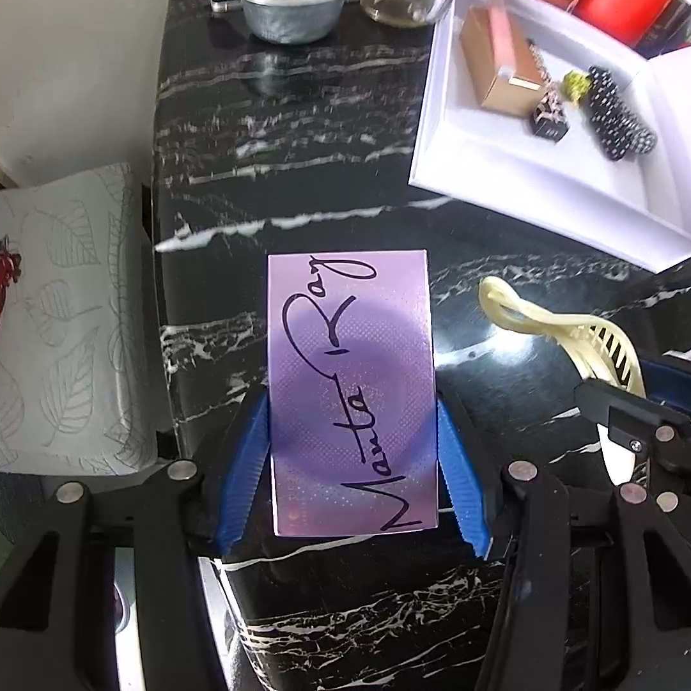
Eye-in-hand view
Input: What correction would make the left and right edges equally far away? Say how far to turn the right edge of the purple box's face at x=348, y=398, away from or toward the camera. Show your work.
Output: Normal (right, down, forward): x=0.03, y=-0.08, z=-1.00
Result: Turn it toward the camera by 2 degrees
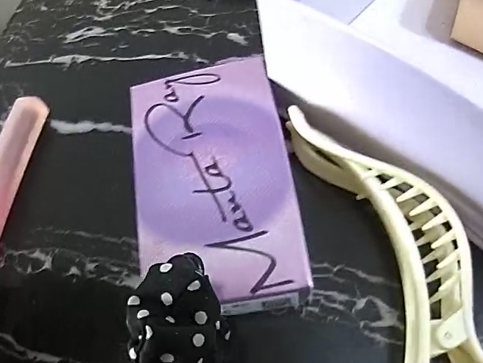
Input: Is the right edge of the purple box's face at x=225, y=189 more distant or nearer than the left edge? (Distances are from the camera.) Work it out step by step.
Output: Normal (right, down, forward): x=-0.13, y=-0.46, z=-0.88
Result: Nearer
